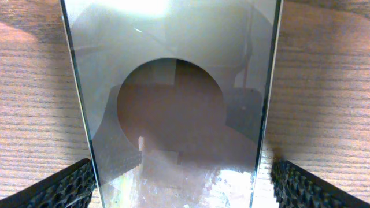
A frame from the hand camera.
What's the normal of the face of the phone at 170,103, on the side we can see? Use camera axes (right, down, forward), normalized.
[-0.02, 0.32, -0.95]
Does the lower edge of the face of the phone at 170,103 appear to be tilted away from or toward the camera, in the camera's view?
Away from the camera
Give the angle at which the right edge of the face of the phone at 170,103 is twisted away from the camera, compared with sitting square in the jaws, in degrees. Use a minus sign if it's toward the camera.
0
